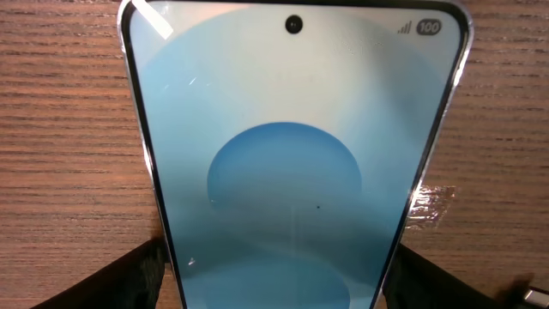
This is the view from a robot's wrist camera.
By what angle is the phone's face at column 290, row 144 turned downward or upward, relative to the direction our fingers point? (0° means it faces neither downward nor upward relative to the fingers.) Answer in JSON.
{"direction": "down", "degrees": 1}

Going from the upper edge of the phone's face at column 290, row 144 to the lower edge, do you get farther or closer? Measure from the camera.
Farther.

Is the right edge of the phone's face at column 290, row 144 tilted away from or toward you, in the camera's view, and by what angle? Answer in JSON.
{"direction": "away", "degrees": 4}

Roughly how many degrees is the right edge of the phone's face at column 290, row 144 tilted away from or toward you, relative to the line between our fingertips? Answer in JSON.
{"direction": "away", "degrees": 1}

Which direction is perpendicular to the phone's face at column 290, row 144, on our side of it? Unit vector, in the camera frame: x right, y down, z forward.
(0.01, 0.45, -0.90)

